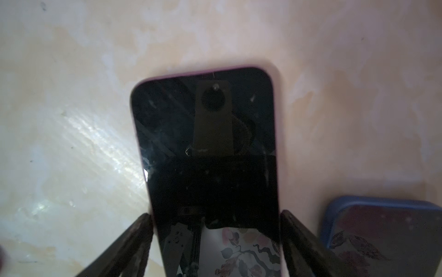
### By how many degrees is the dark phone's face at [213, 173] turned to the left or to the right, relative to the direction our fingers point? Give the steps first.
Normal (right, down, forward): (0.03, 0.20, -0.98)
Fingers: (-0.05, -0.49, 0.87)
Result: Left by 1 degree

